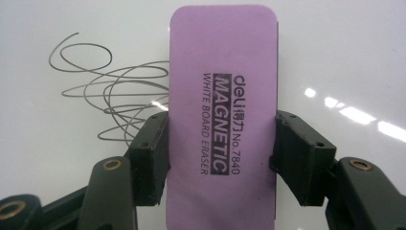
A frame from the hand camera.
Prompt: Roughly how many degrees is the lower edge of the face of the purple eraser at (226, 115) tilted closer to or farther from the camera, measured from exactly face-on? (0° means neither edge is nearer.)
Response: 4° farther

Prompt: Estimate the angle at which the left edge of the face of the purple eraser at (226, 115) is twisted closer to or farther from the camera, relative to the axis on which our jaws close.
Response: 1° farther

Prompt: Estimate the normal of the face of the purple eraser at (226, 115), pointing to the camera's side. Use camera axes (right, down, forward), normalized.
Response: [-0.01, 0.06, -1.00]

